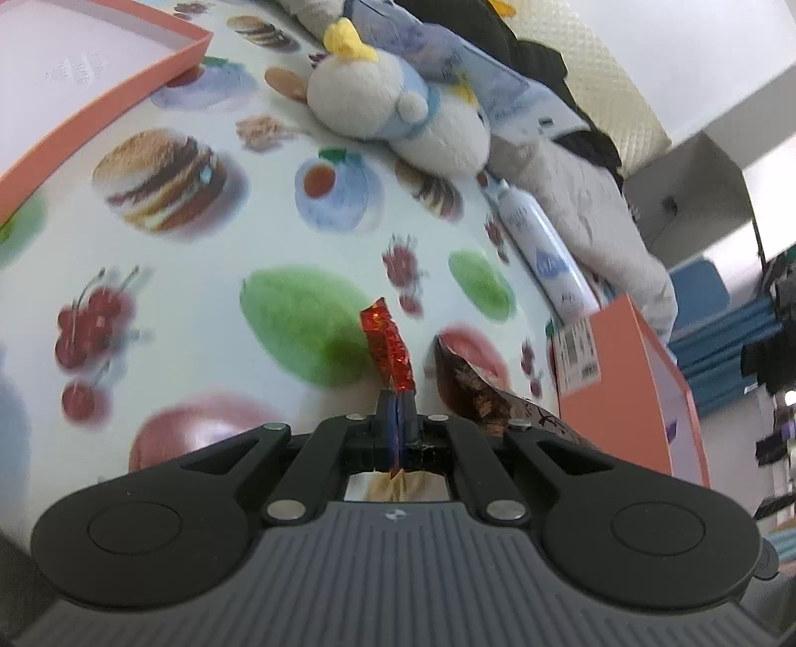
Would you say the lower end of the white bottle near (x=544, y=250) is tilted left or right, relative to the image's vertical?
Right
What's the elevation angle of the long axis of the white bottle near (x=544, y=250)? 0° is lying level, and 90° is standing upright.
2°
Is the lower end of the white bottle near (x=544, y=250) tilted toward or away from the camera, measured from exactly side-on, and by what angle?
2° toward the camera
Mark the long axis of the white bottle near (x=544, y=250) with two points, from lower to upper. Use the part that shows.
(x=586, y=318) and (x=498, y=184)
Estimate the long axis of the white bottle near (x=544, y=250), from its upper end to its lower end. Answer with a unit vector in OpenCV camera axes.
(0.53, 0.84, -0.08)
